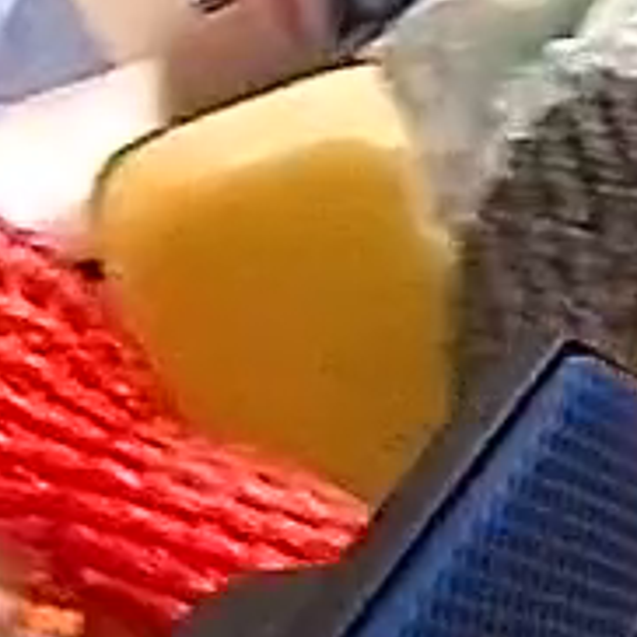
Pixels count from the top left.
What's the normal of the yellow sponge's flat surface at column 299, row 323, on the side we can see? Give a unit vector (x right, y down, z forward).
x=0.04, y=0.13, z=-0.99
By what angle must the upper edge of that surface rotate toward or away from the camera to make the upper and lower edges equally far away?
turn it 8° away from the camera
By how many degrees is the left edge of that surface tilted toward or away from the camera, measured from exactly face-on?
2° toward
